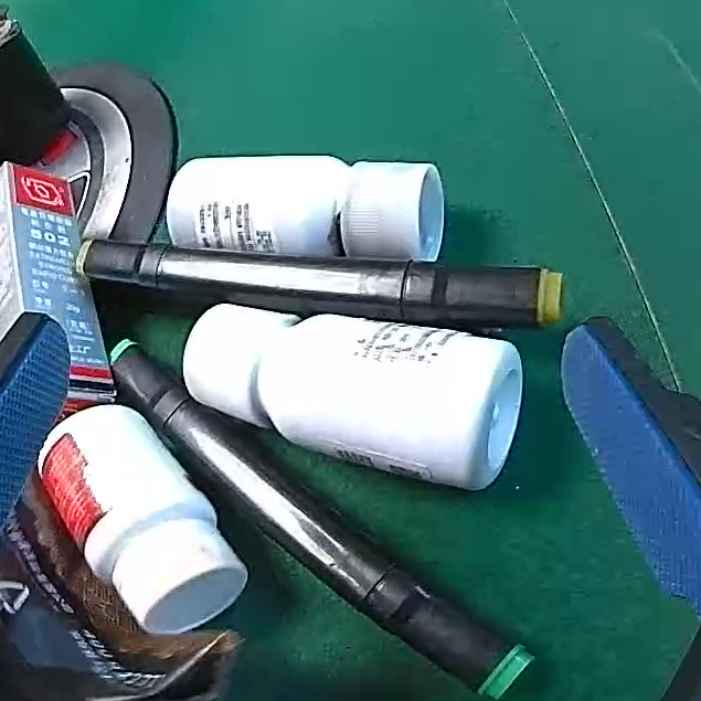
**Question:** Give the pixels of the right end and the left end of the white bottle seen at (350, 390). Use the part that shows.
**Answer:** (515, 430) and (188, 339)

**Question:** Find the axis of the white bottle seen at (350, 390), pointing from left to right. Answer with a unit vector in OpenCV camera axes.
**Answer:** [0.84, 0.21, -0.50]

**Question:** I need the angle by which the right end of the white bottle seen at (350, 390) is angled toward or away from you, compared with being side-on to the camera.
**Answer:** 31 degrees toward

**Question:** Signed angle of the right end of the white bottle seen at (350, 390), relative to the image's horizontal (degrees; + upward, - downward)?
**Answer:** -15

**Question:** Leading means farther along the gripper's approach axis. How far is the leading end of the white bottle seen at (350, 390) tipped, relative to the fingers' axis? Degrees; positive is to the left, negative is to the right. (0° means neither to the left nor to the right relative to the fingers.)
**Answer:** 55

